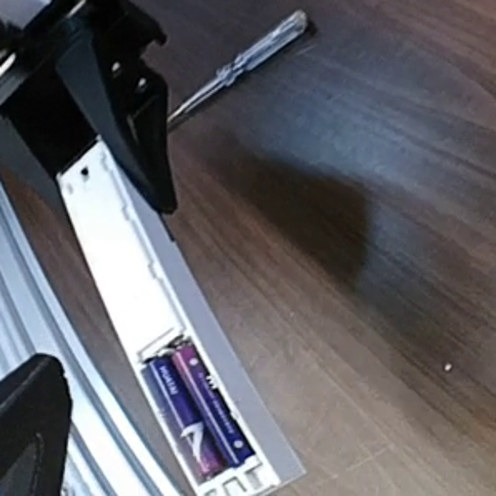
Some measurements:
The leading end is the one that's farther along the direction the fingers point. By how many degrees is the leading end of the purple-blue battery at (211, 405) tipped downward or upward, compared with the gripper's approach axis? 24 degrees up
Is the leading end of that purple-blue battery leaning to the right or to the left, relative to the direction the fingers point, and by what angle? 32 degrees left
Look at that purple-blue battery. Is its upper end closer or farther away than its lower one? Farther away
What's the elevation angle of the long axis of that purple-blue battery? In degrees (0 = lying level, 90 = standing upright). 5 degrees
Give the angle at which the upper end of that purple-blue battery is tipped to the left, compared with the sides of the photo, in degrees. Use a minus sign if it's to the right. 28
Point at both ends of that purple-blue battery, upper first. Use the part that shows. (180, 345) and (243, 463)
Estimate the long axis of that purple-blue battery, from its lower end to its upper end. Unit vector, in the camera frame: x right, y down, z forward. (-0.46, -0.77, 0.44)
